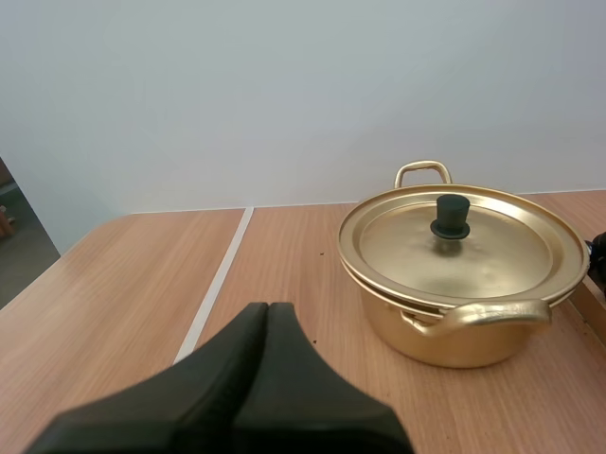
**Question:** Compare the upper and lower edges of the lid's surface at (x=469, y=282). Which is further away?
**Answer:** the upper edge

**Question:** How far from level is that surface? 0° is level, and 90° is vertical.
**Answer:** 1 deg

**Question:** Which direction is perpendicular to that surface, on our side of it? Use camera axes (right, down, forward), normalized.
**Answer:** [-0.11, -0.87, -0.48]

